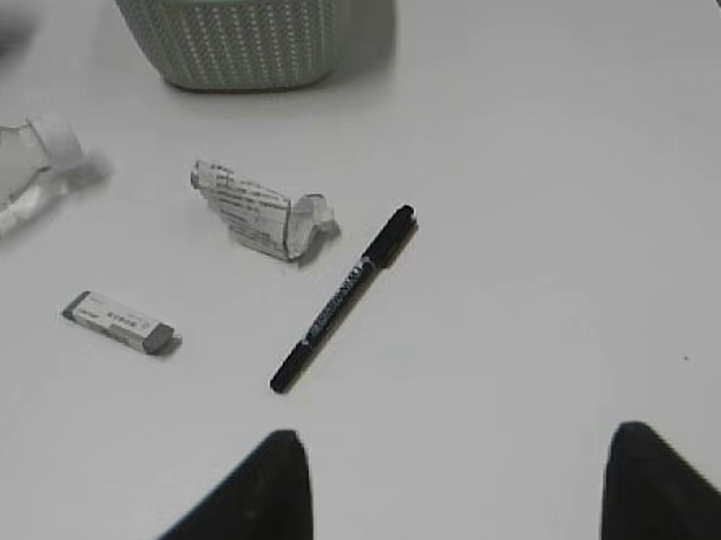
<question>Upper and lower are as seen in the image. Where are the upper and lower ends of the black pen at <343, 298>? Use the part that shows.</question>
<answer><413, 208> and <272, 390></answer>
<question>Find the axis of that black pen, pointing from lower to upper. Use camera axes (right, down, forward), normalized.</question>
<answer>x=0.52, y=-0.68, z=0.52</answer>
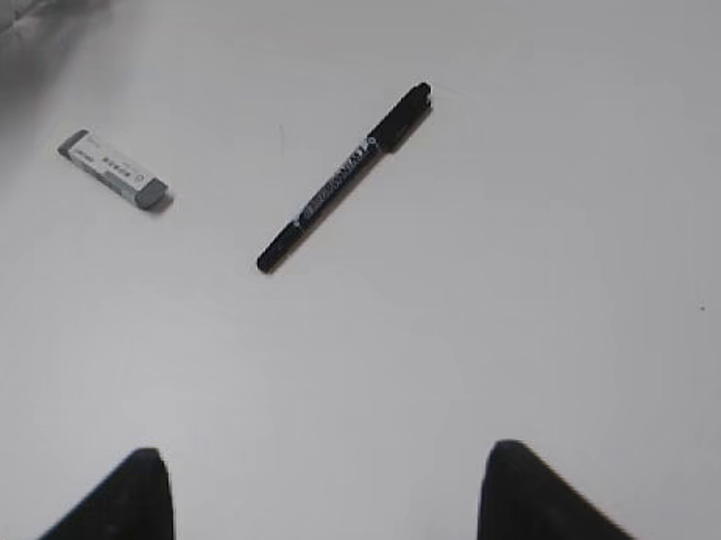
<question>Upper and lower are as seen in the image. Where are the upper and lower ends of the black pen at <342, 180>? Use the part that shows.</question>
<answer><430, 87> and <258, 268></answer>
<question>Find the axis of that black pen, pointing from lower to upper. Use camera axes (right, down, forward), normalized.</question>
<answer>x=0.61, y=-0.68, z=0.41</answer>
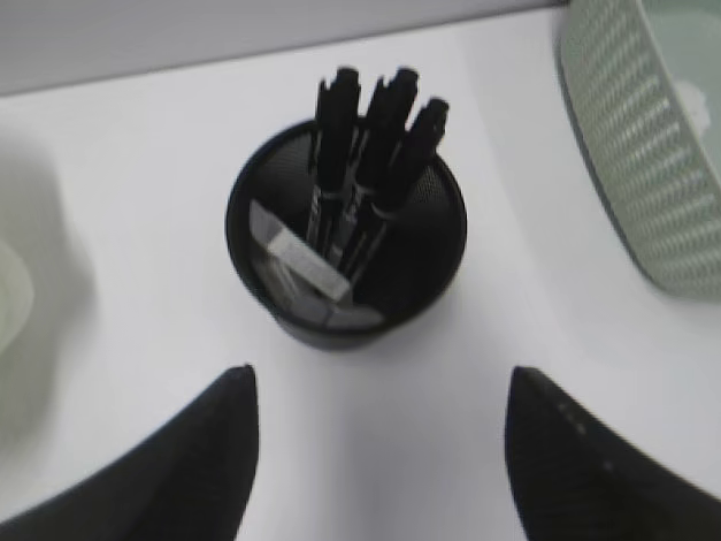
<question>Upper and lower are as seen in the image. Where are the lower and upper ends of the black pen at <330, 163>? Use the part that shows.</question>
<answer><318, 255> and <342, 66></answer>
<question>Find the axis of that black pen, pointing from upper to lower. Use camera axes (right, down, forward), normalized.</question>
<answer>x=-0.14, y=0.73, z=0.67</answer>
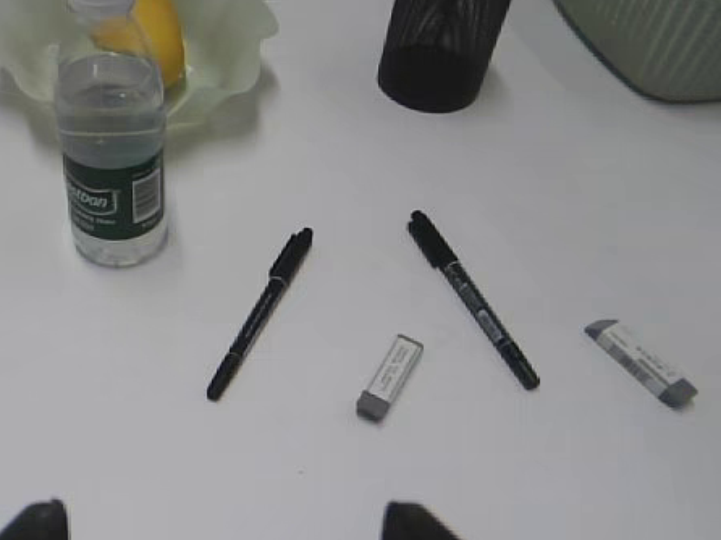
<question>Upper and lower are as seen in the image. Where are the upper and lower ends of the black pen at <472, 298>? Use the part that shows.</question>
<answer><411, 213> and <536, 386></answer>
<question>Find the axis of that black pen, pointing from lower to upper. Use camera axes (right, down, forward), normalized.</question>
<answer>x=-0.44, y=-0.71, z=0.56</answer>
